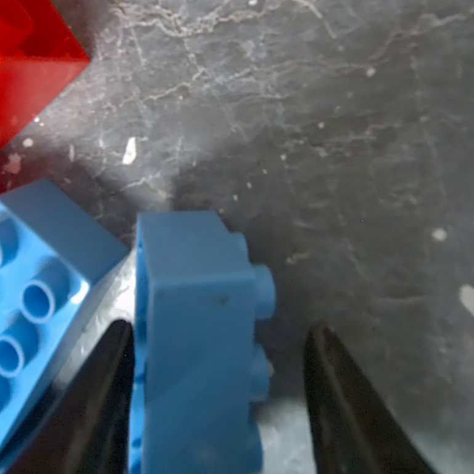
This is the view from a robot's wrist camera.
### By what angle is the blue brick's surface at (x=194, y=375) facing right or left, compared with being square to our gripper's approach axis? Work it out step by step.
Normal (right, down, forward): x=0.19, y=0.40, z=-0.90
Fingers: x=-0.04, y=-0.69, z=0.73
Result: 9° right

